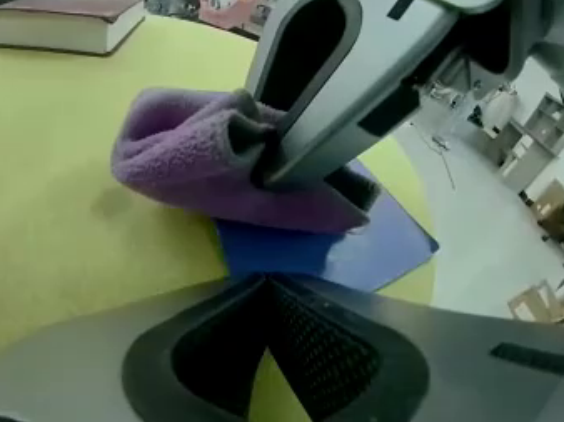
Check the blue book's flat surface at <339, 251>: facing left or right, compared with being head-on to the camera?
Right
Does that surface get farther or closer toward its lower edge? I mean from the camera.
Closer
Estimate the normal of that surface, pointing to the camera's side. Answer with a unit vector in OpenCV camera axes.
(0.34, -0.61, -0.72)
